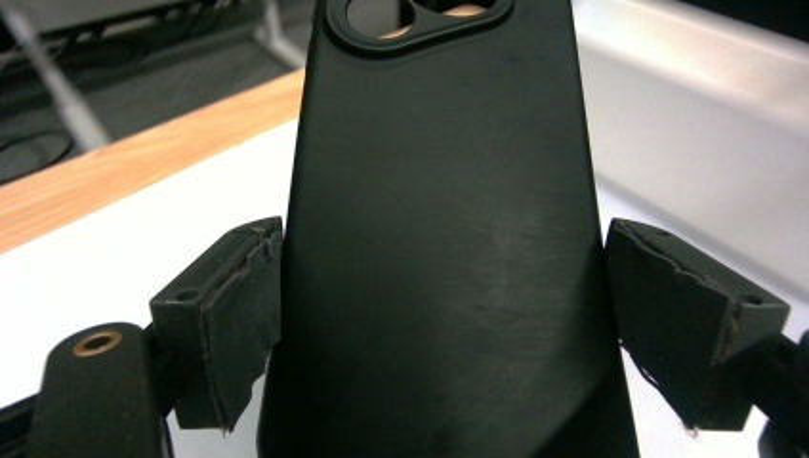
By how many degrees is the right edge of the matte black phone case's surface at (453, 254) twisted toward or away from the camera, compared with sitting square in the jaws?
2° toward.
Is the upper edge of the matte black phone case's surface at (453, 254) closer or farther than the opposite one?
Farther.
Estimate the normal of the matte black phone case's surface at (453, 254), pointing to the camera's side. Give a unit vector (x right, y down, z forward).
[-0.04, -0.35, -0.94]
